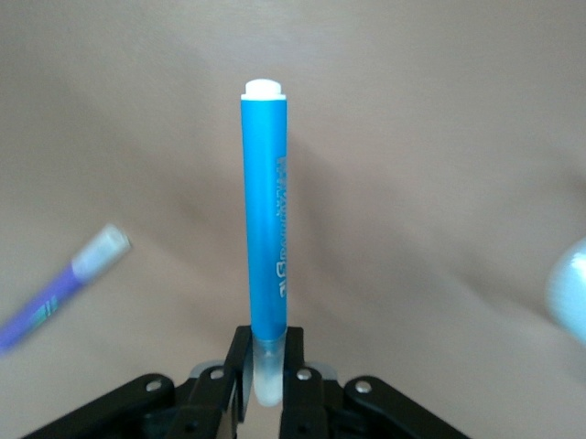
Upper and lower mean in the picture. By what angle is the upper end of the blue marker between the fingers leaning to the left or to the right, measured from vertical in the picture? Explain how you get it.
Ends: upper [262, 79]; lower [271, 405]
Result: 2° to the left
